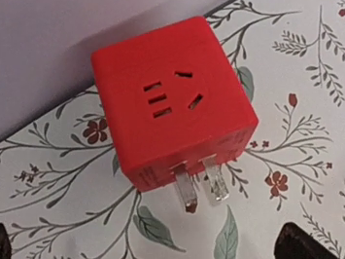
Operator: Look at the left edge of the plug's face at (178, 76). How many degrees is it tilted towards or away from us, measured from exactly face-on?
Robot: 2 degrees away from us
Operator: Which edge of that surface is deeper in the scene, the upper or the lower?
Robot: The upper edge
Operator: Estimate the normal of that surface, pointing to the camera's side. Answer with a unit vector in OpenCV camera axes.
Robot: (-0.05, -0.33, -0.94)
